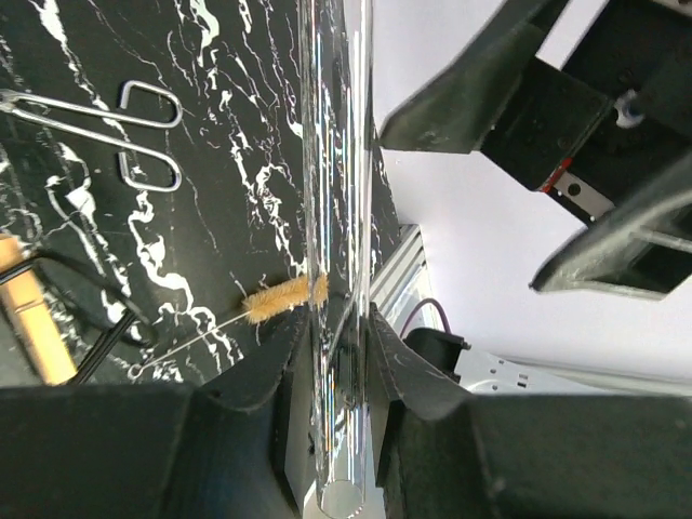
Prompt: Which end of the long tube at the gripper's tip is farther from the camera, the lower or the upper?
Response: lower

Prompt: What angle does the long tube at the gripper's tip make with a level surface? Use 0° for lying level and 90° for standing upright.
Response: 5 degrees

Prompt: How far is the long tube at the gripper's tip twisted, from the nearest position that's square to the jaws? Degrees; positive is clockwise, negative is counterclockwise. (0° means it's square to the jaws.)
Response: -2

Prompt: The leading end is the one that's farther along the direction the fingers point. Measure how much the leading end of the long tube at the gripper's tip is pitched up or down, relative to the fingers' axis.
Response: up by 54 degrees

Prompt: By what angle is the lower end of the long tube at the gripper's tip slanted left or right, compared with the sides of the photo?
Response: right by 1 degree

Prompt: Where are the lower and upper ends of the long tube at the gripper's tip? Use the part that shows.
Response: x=344, y=518 and x=331, y=0

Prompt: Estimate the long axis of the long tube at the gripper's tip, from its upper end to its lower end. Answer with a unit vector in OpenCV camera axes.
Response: [0.02, 0.98, 0.22]

